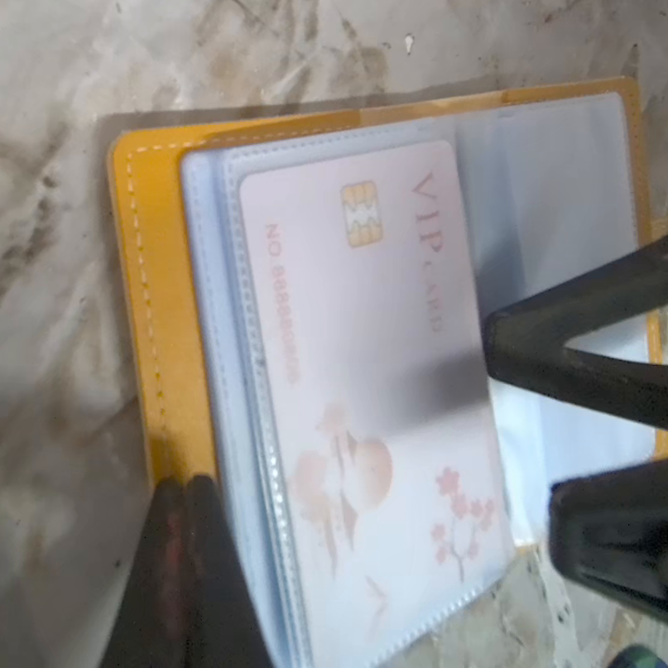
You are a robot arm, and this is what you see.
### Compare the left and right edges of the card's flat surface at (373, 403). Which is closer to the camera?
Left.

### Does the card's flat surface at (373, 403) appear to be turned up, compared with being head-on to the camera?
No.

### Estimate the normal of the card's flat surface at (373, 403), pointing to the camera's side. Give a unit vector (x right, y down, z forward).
[0.63, 0.13, -0.76]

